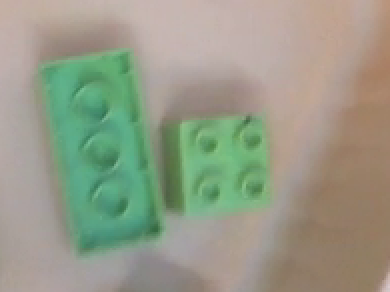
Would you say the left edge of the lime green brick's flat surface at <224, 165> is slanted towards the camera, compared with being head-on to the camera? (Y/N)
Y
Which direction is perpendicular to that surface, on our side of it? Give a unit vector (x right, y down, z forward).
[0.36, -0.01, -0.93]
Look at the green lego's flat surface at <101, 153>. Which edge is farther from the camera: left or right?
The right edge.
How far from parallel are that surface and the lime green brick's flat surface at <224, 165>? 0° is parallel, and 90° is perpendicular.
4 degrees.
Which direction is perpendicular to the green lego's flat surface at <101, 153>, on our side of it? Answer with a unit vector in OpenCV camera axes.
[0.30, -0.03, -0.95]
